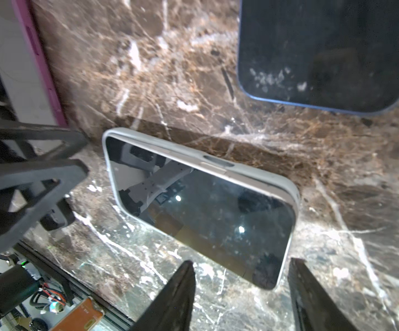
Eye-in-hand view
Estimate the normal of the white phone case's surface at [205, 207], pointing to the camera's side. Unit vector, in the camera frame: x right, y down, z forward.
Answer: x=-0.58, y=0.37, z=-0.73
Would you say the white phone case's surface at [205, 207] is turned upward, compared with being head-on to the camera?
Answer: no
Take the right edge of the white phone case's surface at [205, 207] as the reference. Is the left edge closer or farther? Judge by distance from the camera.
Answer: farther
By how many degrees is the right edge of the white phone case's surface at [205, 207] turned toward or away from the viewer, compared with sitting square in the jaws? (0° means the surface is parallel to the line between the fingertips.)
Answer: 24 degrees toward
